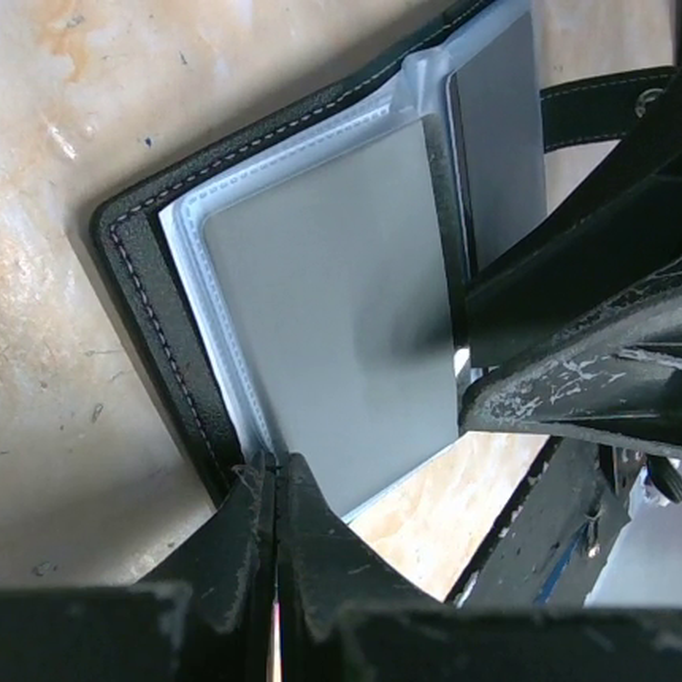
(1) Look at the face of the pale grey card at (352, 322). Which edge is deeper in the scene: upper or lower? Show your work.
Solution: Normal (right, down, forward): x=0.67, y=0.22, z=-0.71
Result: the lower edge
